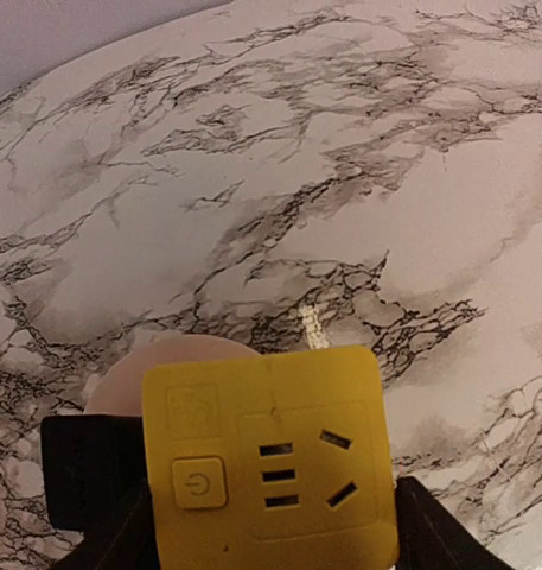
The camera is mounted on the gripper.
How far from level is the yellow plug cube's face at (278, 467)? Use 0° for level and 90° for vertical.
6 deg

